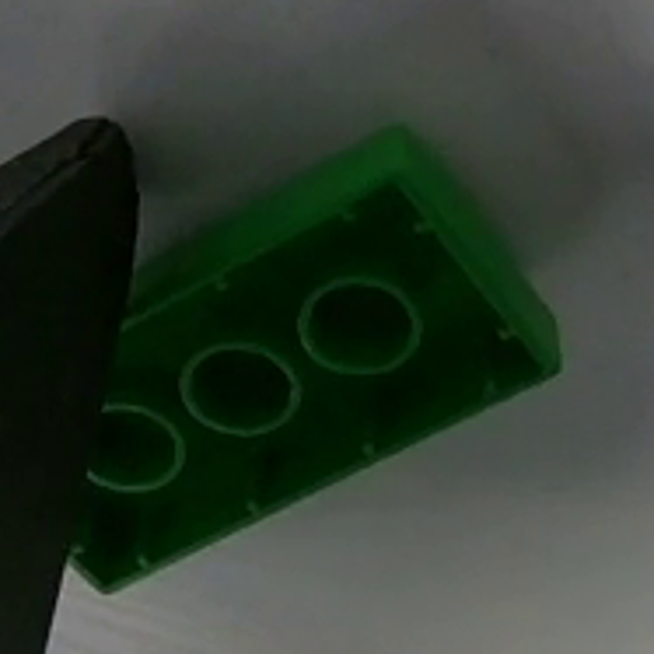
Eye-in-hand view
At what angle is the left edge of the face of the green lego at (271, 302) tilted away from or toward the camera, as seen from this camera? Away from the camera by 7 degrees.
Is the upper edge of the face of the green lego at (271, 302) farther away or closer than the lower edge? Closer.
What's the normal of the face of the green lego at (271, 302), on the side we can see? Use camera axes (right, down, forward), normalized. [-0.07, 0.53, -0.84]
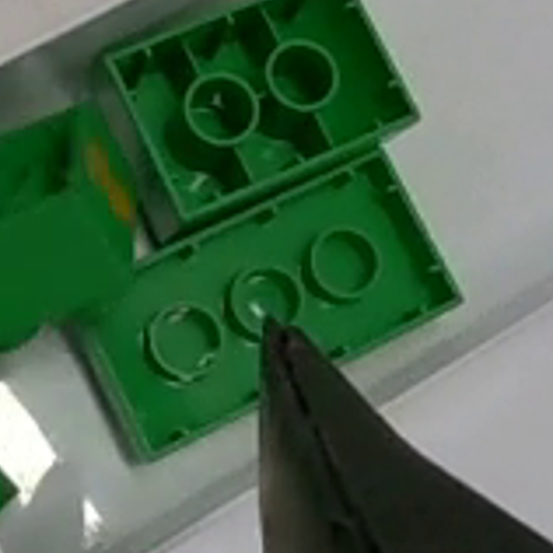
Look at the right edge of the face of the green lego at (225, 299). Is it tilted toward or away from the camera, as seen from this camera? Away from the camera.
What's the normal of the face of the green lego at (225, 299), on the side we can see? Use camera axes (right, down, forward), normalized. [0.24, -0.13, -0.96]
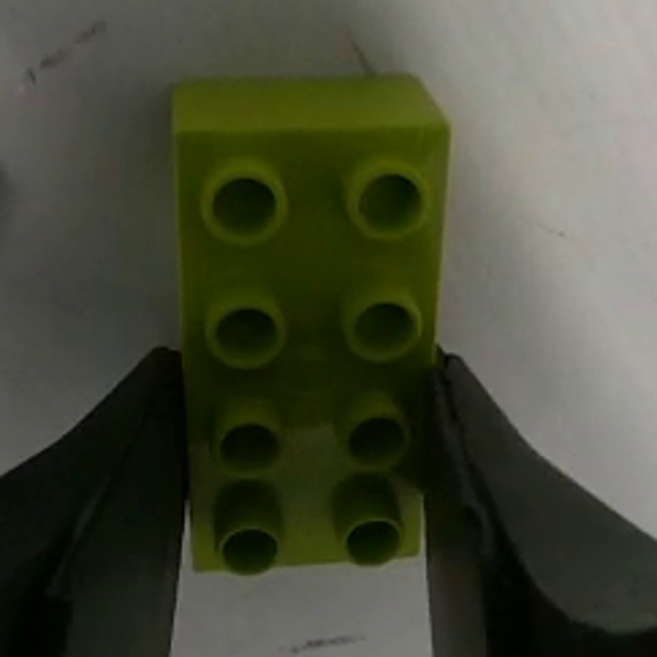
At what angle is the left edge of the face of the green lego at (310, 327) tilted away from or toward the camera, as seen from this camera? Toward the camera by 7 degrees.
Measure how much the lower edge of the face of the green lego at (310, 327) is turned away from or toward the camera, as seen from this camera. Away from the camera by 29 degrees.
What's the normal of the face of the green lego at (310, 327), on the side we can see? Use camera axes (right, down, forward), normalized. [0.12, 0.49, -0.86]
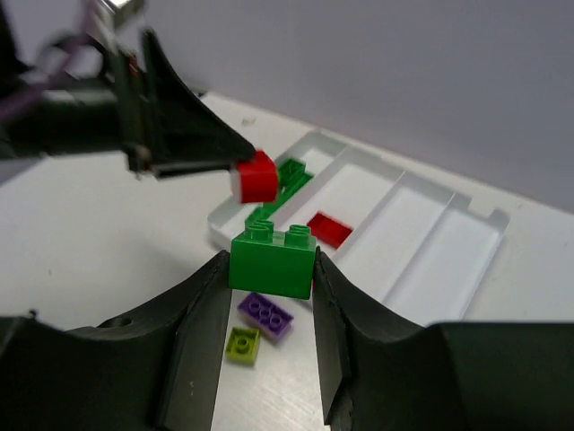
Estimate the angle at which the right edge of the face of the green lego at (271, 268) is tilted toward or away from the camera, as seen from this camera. Toward the camera by 5 degrees.
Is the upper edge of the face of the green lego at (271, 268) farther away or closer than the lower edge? Closer.
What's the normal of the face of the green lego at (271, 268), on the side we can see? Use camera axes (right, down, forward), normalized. [-0.04, 0.15, -0.99]
